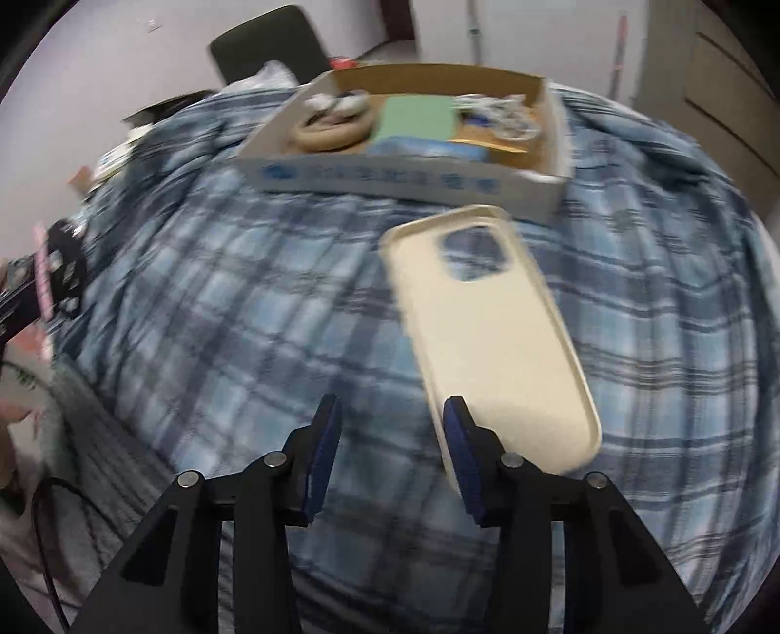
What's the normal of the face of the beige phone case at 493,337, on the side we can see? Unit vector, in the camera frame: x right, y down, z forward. [-0.17, -0.44, -0.88]
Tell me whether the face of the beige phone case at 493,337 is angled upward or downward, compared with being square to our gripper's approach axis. upward
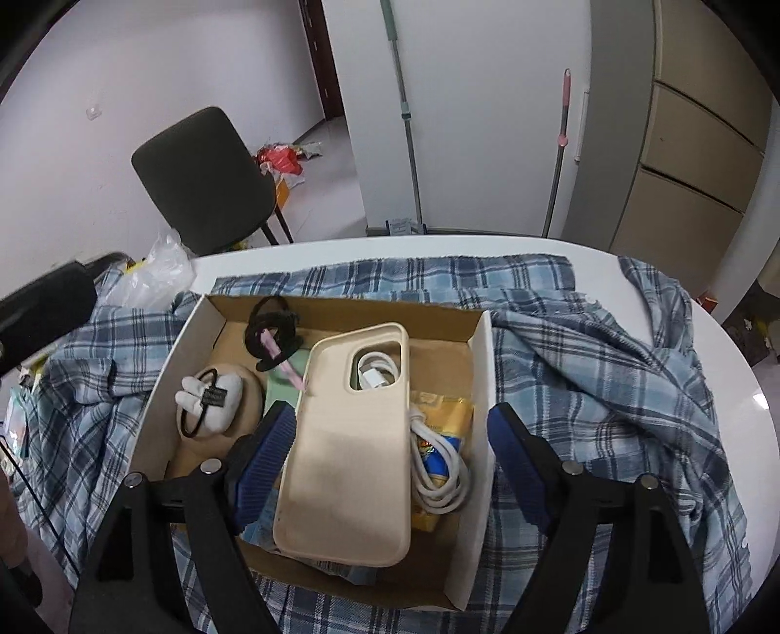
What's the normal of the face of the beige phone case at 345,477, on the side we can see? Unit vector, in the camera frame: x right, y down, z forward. [-0.24, -0.73, -0.64]
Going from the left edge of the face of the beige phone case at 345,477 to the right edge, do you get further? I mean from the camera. no
